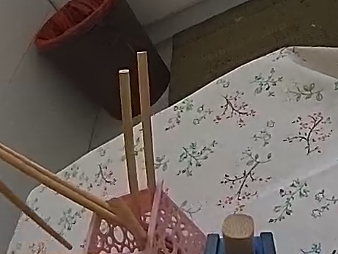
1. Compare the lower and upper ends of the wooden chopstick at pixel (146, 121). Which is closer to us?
upper
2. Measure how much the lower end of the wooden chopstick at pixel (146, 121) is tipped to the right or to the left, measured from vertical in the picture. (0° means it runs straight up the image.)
right by 4°
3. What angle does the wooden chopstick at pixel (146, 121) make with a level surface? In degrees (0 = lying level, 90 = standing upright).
53°
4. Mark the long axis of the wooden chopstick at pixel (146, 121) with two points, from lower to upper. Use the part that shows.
(152, 191) and (142, 51)
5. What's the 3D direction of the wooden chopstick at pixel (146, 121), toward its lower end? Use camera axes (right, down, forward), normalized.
[0.06, 0.96, 0.27]
